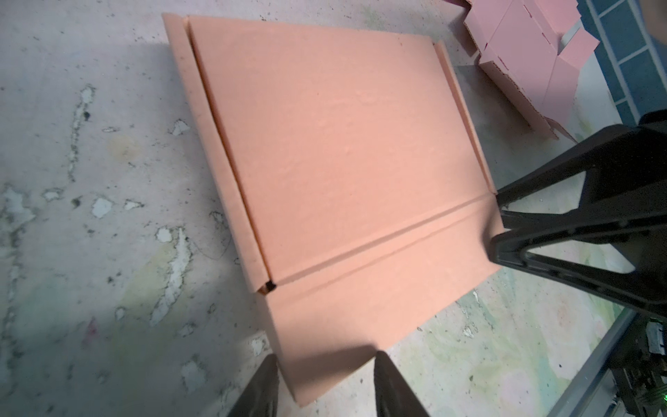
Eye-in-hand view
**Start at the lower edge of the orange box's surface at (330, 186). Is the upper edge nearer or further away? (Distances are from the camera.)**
further away

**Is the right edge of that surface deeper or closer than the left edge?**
deeper

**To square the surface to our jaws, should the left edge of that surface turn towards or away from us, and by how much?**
turn it away from us by 23°

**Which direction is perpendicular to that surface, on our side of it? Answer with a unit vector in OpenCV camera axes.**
[0.43, -0.26, -0.86]

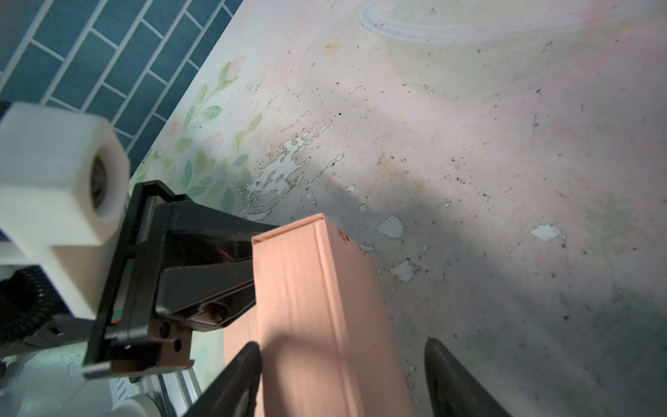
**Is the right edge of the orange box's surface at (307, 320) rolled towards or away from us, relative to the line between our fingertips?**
towards us

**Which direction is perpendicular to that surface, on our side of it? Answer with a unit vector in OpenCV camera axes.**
[-0.27, -0.39, -0.88]

